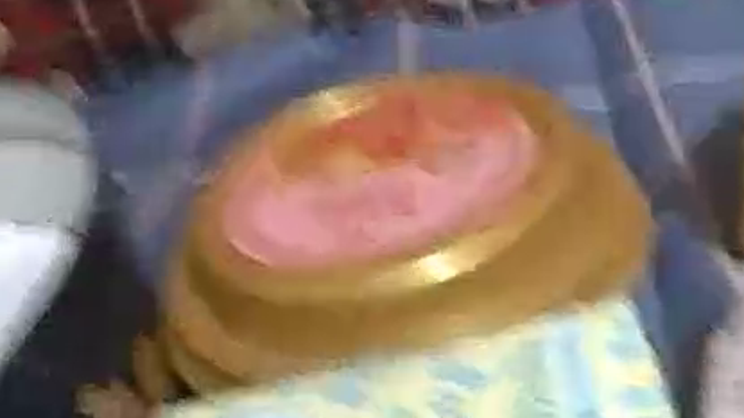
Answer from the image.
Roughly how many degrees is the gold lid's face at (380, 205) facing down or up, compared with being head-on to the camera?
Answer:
58 deg up.
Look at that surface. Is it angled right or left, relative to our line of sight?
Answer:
Left.
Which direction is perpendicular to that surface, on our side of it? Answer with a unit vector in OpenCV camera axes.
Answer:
x=-0.25, y=-0.82, z=-0.51
